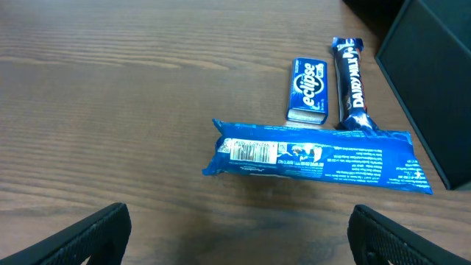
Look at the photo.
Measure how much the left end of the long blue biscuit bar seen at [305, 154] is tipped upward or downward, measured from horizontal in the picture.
Up by 5 deg
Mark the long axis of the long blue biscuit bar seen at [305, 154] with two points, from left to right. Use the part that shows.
[205, 144] and [433, 166]
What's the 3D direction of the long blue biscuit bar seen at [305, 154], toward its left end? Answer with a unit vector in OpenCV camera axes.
(-0.99, -0.09, 0.05)
